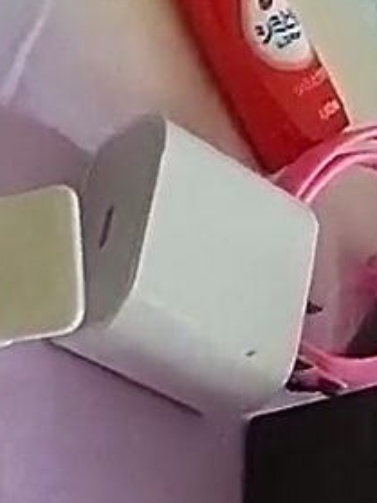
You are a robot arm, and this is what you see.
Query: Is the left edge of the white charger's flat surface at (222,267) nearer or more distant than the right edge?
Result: nearer
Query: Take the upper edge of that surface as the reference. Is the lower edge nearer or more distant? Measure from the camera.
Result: nearer
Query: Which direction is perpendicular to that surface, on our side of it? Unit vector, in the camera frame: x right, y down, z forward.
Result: [0.65, -0.20, -0.73]
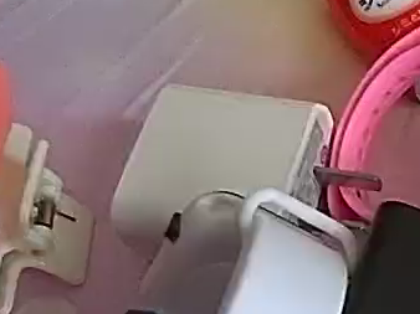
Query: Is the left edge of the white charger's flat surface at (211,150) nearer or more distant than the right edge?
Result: more distant
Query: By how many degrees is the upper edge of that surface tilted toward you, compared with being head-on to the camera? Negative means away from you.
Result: -33
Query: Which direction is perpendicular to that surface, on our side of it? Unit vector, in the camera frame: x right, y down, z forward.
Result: [-0.32, -0.51, -0.80]
